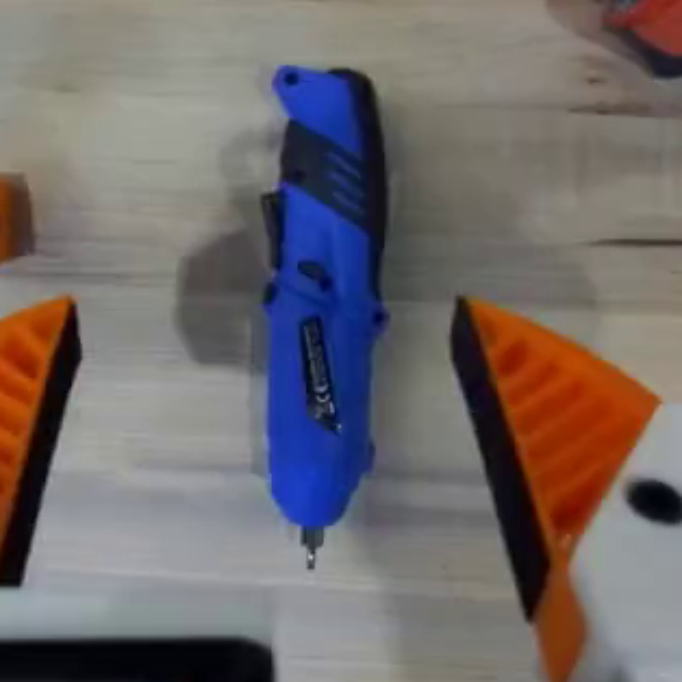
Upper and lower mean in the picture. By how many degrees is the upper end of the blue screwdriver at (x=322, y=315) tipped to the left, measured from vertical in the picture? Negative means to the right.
-3
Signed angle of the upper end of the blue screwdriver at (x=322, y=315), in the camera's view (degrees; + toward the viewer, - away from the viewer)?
6
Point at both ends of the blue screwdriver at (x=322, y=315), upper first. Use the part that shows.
(x=334, y=68) and (x=311, y=567)
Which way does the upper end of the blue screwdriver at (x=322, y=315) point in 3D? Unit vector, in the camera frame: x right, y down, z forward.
x=0.05, y=-0.99, z=-0.12
